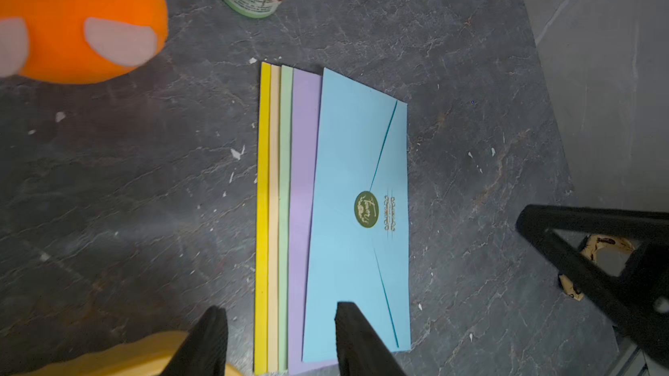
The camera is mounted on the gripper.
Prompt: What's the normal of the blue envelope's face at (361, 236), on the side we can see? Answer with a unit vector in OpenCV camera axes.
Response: x=0.57, y=-0.09, z=-0.81

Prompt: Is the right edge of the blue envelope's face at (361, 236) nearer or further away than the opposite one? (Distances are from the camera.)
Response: Further away

